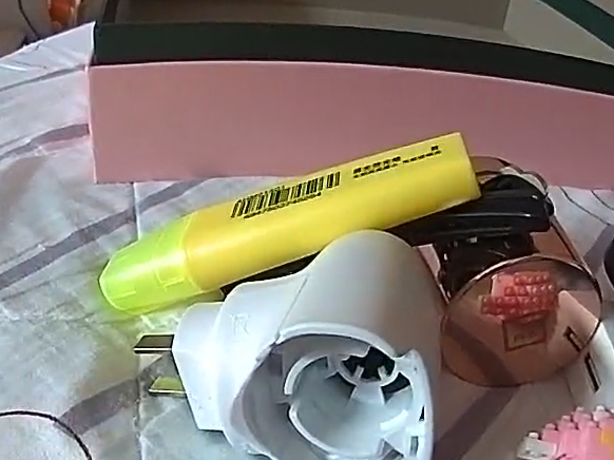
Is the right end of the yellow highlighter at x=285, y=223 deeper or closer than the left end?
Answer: Closer
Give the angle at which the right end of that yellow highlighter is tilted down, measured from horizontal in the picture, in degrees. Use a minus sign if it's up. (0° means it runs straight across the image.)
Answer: -21
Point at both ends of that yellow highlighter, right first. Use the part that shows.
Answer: x=470, y=158 and x=102, y=296
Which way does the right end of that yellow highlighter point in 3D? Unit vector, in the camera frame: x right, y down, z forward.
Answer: (0.91, -0.34, -0.23)
